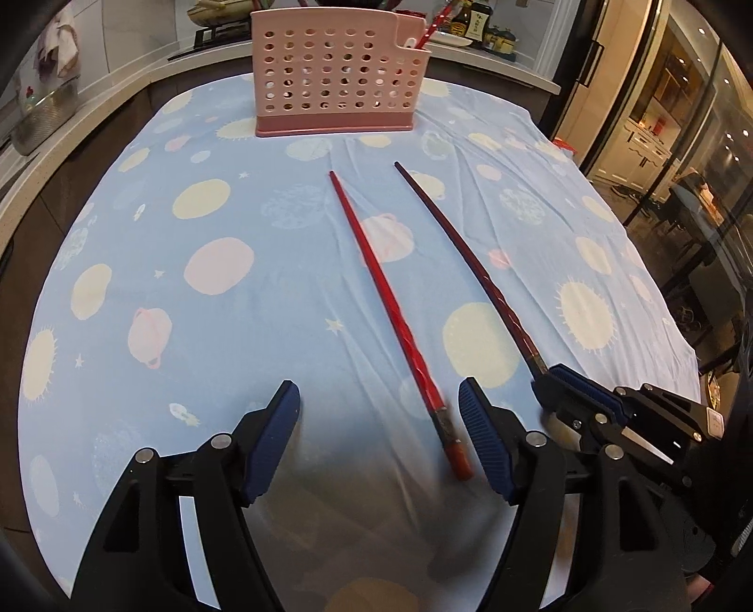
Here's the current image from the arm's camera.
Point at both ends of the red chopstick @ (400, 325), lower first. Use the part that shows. (466, 480) and (330, 171)
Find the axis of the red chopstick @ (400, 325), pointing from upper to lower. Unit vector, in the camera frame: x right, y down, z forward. [0.34, 0.82, -0.45]
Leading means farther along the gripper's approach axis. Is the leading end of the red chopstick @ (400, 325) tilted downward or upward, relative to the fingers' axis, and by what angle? Up by 46 degrees
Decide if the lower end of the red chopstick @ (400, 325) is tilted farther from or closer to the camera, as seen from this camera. Closer
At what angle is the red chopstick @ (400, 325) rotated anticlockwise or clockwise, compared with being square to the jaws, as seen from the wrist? Anticlockwise by 27 degrees
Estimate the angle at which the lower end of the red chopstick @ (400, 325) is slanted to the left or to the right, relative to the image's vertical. Right by 24 degrees
